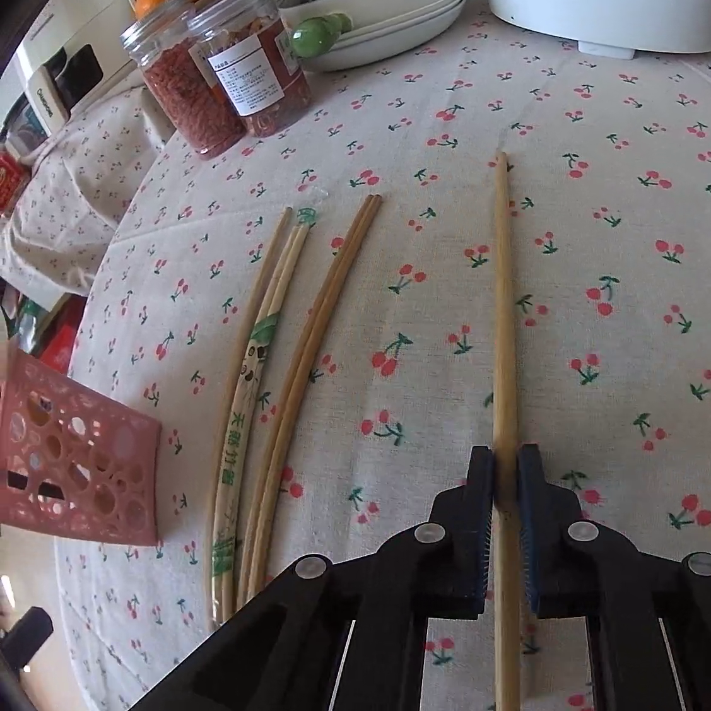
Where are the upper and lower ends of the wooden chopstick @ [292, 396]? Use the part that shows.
[376, 194] and [248, 608]
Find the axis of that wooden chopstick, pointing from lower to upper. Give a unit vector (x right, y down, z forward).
(0.31, -0.92, 0.25)
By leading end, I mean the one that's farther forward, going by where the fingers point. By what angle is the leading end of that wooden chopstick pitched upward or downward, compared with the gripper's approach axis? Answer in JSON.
{"direction": "up", "degrees": 55}
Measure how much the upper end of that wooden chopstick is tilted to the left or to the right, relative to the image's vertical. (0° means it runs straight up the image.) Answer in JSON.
{"direction": "right", "degrees": 17}
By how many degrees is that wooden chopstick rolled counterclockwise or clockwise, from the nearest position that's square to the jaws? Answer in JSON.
{"direction": "CW", "degrees": 14}
